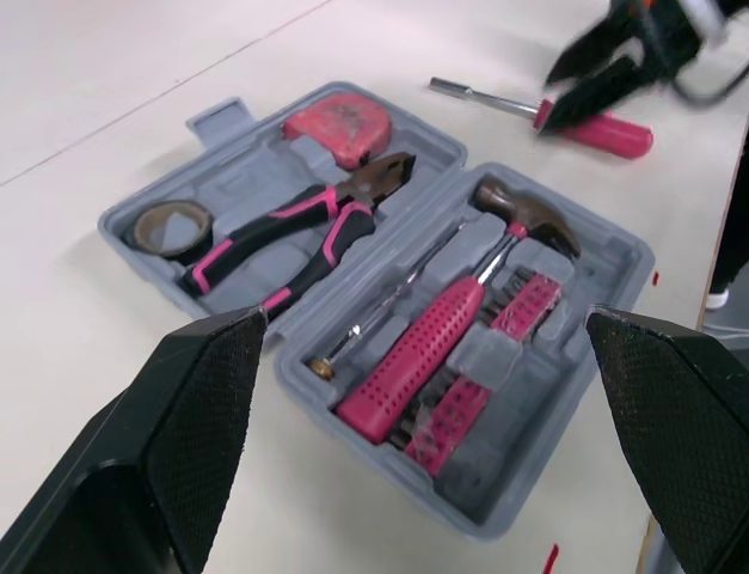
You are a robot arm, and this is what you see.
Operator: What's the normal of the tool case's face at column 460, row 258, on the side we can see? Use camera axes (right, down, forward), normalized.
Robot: x=0.05, y=-0.61, z=-0.79
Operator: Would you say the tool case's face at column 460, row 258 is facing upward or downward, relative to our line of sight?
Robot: Up.
